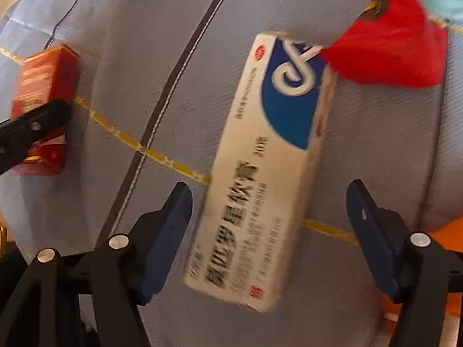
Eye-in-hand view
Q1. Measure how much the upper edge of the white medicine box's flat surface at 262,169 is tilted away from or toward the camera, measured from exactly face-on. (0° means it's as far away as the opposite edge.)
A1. Toward the camera by 1°.

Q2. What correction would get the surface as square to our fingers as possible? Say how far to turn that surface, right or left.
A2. Turn it right by 7°.

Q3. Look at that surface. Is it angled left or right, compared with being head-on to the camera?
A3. Left.

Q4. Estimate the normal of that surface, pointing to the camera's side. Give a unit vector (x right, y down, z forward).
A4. x=-0.26, y=0.03, z=-0.97

